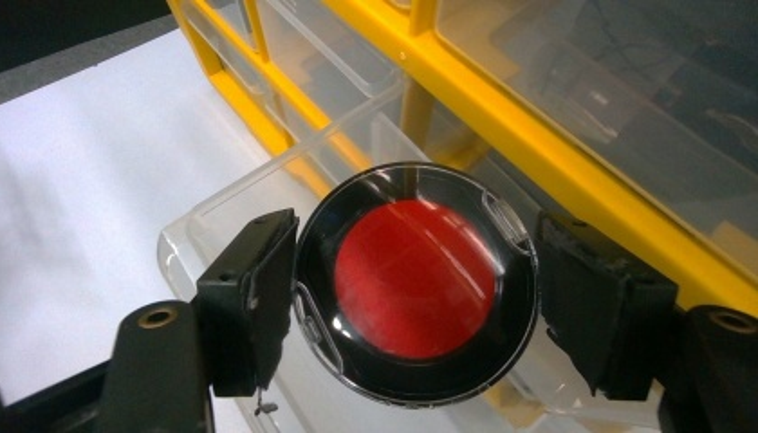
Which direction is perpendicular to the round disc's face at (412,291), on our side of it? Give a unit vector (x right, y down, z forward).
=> (-0.04, -0.36, -0.93)
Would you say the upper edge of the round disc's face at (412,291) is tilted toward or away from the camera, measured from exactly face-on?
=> Away.
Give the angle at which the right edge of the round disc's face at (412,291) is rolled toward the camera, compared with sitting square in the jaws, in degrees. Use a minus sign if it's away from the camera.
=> 3
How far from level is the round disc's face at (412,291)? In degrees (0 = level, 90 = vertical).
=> 6°.
